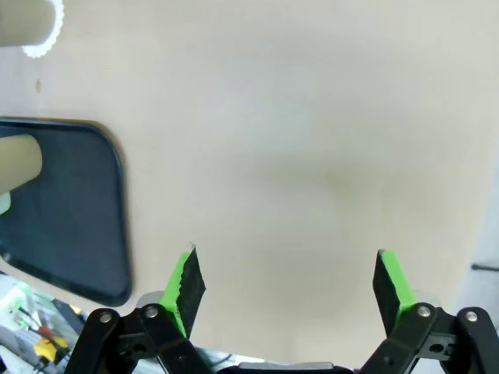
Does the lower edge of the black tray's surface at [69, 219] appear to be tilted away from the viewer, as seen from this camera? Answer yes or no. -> yes
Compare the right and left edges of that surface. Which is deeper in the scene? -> the left edge
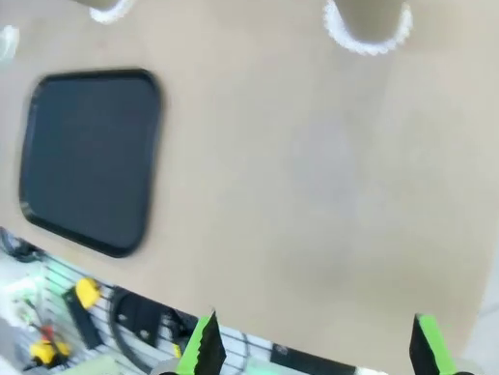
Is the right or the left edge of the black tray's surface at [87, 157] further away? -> the left edge
